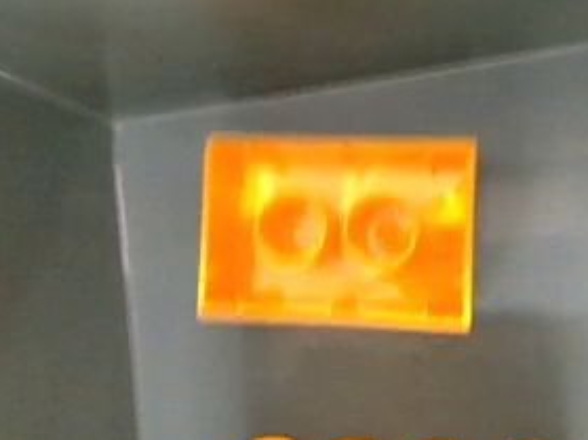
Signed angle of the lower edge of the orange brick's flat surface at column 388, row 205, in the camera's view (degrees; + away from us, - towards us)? -4
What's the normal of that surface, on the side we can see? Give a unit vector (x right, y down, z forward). (-0.22, -0.05, -0.97)
